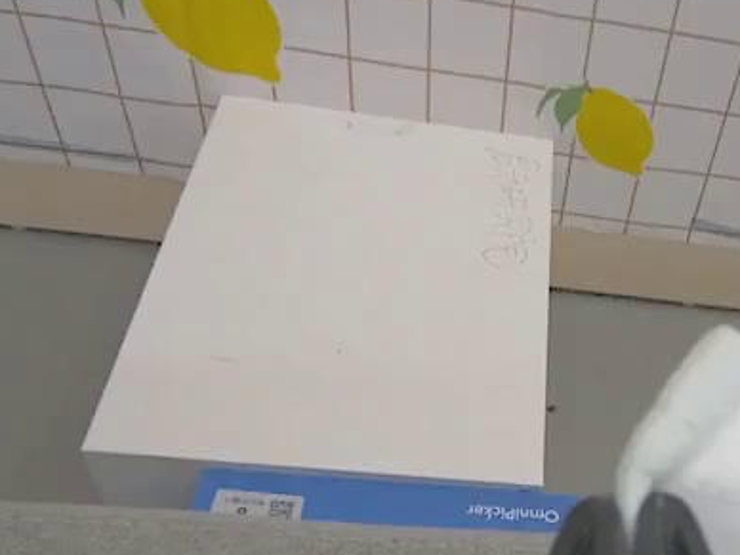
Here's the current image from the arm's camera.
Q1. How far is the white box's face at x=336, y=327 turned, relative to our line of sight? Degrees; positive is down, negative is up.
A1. -43

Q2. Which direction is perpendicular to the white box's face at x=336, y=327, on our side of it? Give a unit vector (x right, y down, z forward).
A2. x=-0.03, y=-0.71, z=-0.70

